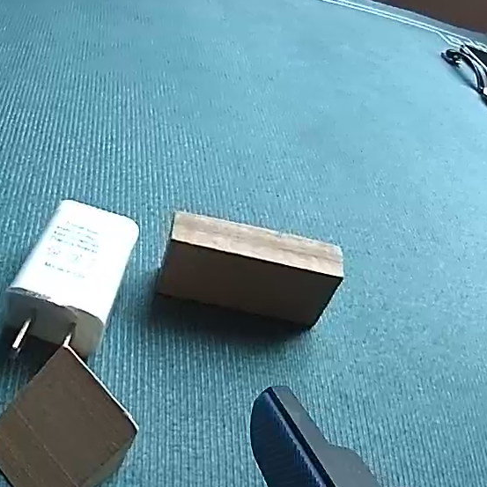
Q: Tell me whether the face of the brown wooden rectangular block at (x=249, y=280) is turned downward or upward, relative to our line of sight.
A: Down.
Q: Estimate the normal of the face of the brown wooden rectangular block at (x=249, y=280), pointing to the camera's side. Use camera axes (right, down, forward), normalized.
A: [0.01, 0.66, -0.76]
